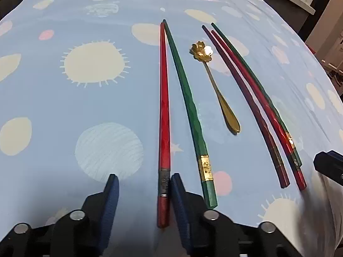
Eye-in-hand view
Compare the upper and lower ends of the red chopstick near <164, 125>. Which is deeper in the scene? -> The upper end
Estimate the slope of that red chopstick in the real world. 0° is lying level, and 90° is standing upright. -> 1°
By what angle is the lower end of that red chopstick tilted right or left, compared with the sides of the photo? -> 0°
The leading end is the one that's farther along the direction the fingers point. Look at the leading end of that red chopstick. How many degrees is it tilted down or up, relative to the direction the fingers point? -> 43° up
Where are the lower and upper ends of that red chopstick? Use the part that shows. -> <162, 228> and <161, 22>
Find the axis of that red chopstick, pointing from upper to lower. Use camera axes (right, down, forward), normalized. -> x=0.02, y=0.85, z=-0.52
